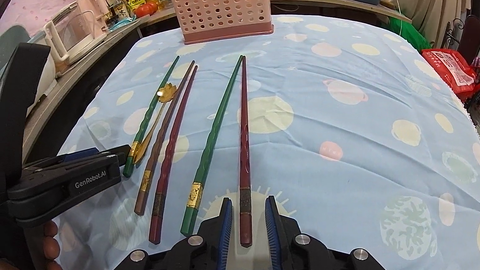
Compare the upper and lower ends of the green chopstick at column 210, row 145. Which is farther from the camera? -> Upper.
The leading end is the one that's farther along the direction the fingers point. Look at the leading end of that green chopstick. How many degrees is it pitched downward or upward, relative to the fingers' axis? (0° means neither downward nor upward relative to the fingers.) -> 41° up.
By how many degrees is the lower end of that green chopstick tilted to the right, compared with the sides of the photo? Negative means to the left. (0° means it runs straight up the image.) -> -17
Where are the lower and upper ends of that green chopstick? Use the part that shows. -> column 185, row 236 and column 241, row 55
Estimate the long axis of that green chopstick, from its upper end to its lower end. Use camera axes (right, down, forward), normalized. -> [-0.16, 0.76, -0.63]
